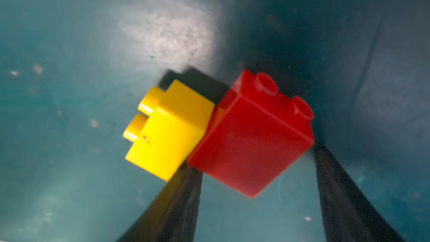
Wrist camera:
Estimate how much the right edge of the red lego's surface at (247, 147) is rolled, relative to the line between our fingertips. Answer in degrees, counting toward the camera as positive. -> 3
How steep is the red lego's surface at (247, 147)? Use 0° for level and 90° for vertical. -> 1°
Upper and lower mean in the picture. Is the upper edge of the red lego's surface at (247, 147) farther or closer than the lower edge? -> Closer
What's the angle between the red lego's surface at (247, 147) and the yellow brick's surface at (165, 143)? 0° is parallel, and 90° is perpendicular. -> 5°
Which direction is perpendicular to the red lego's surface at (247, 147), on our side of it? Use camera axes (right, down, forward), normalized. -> (-0.19, 0.67, -0.71)
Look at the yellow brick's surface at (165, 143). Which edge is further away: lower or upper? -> The lower edge
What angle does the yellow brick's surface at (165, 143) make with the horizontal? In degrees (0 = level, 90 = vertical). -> 4°
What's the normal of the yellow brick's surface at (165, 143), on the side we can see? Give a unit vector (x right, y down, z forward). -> (-0.15, 0.62, -0.77)
